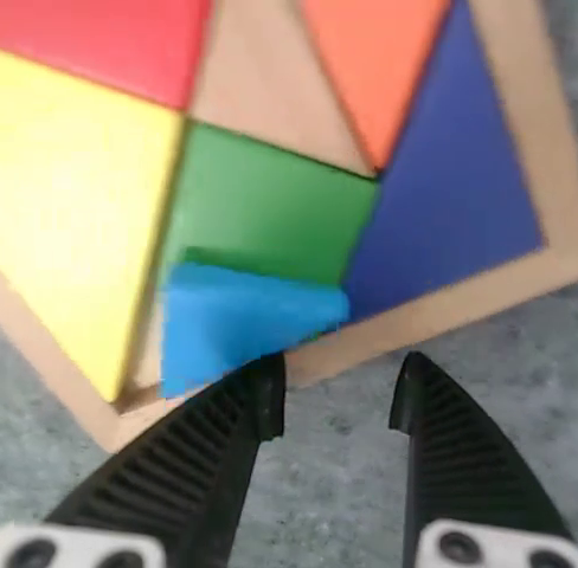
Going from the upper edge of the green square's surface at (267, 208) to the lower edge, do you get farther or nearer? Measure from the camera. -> farther
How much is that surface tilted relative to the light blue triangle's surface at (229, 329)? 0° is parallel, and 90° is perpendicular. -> 7 degrees
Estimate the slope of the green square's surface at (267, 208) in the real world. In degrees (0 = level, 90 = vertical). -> 4 degrees
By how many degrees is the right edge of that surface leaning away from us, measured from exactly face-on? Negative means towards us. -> -8
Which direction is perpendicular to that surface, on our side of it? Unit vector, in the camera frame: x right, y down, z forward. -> [-0.09, 0.48, -0.88]
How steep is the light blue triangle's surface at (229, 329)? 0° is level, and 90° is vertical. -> 10 degrees
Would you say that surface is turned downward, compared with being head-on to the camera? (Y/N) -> Y
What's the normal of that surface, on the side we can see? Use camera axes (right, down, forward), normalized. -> [-0.03, 0.57, -0.82]
